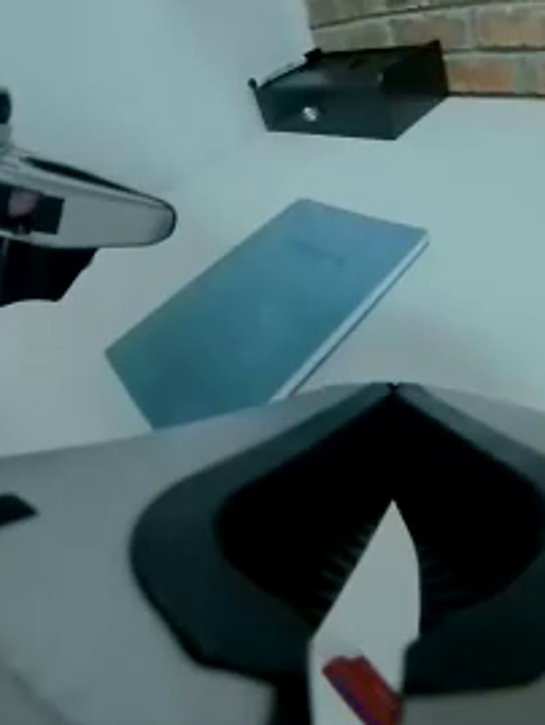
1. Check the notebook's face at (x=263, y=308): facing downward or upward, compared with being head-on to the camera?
Up
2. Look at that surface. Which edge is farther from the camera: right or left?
Left
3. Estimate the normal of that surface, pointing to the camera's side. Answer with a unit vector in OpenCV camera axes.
[-0.40, -0.58, -0.71]
